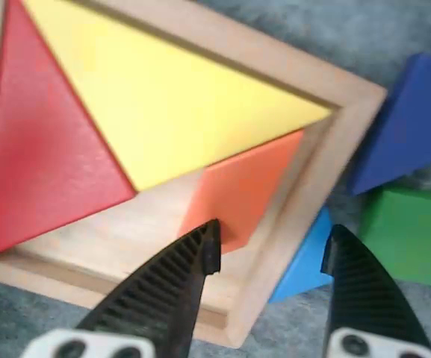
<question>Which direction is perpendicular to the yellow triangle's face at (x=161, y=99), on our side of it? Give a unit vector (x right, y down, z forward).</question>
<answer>[-0.10, 0.39, -0.92]</answer>
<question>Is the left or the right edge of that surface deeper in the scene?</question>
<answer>The left edge</answer>
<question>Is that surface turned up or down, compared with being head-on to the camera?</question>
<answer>Down</answer>
